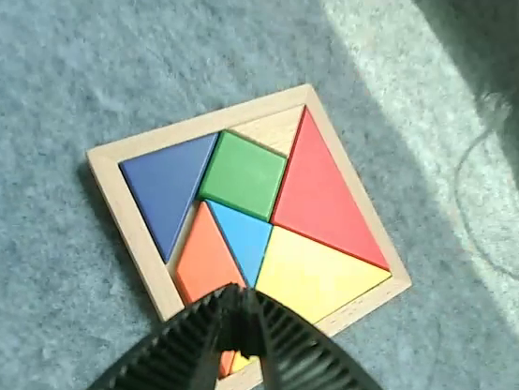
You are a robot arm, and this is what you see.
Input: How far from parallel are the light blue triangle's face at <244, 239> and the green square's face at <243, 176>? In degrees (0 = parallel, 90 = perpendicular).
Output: 0°
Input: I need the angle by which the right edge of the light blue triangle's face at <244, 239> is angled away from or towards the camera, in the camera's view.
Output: 19° away from the camera
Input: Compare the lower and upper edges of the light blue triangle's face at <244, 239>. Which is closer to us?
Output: the lower edge
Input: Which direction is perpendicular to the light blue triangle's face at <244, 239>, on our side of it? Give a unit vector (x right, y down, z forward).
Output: (0.35, -0.31, -0.89)
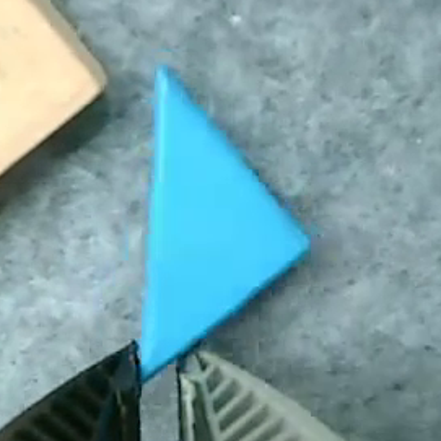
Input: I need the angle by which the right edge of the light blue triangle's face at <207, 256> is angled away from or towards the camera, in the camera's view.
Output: 1° away from the camera
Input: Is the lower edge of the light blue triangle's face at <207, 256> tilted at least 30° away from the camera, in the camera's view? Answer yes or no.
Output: no
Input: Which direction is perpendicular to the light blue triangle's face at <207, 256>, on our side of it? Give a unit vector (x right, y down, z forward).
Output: (0.04, 0.29, -0.95)
